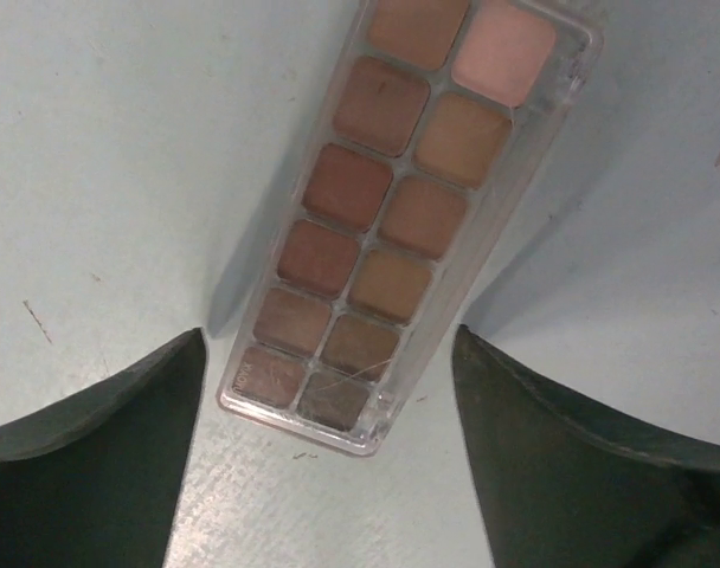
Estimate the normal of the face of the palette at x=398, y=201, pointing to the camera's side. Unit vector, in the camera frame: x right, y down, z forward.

[-0.01, 0.39, -0.92]

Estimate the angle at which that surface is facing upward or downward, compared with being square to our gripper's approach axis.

28 degrees up

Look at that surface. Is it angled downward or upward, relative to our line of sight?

down

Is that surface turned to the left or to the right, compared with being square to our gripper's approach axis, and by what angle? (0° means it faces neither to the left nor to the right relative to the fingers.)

4 degrees left

